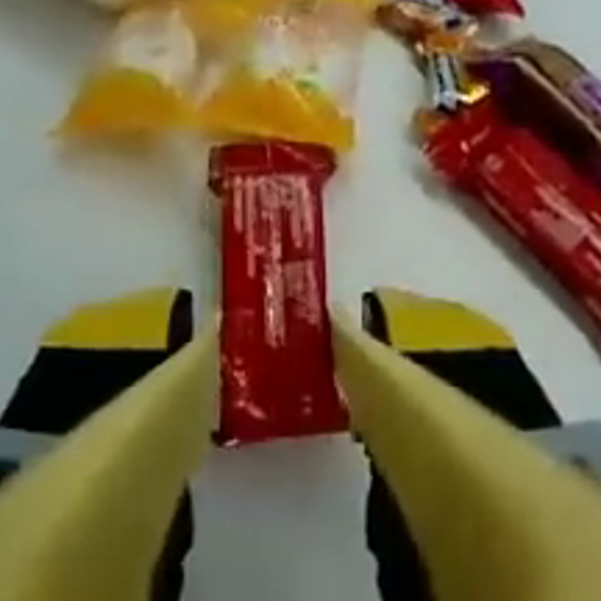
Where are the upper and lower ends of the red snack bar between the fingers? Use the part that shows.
(x=262, y=144) and (x=285, y=441)
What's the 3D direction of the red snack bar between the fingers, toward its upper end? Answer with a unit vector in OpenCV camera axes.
x=-0.09, y=-0.91, z=0.41
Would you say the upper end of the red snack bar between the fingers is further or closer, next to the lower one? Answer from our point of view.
further
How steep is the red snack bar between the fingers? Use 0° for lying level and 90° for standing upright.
7 deg
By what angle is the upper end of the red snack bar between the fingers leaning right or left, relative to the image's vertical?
4 deg left
